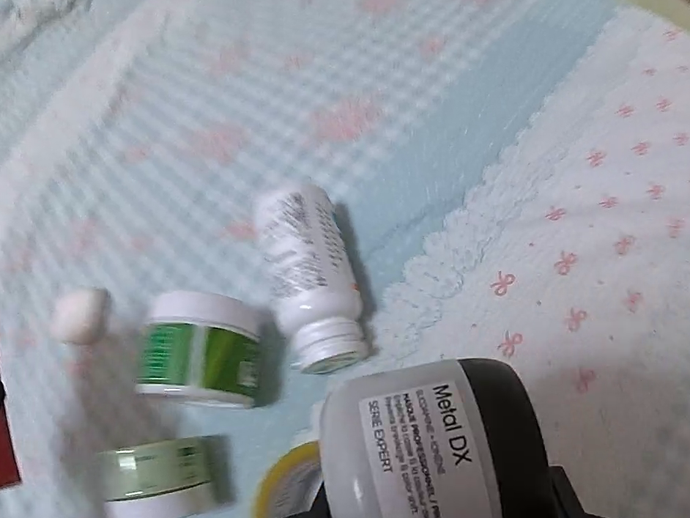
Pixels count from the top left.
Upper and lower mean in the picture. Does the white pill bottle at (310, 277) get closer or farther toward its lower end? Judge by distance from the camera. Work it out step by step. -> Ends: lower (335, 370); upper (289, 184)
Axis, upper to lower (right, down, forward): (0.25, 0.91, -0.32)
Result: Closer.
